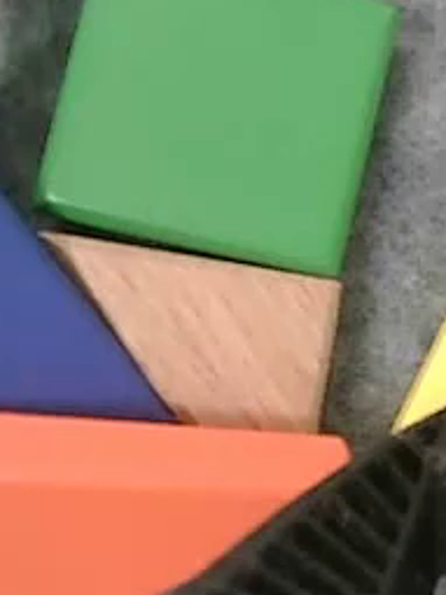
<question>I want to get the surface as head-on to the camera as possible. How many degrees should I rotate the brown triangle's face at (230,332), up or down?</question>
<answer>Turn it up by 2 deg.</answer>
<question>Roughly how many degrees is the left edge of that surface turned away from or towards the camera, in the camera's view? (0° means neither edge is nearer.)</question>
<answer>Away from the camera by 2 deg.</answer>
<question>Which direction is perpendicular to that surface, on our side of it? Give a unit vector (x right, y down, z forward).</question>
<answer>x=-0.04, y=0.00, z=-1.00</answer>
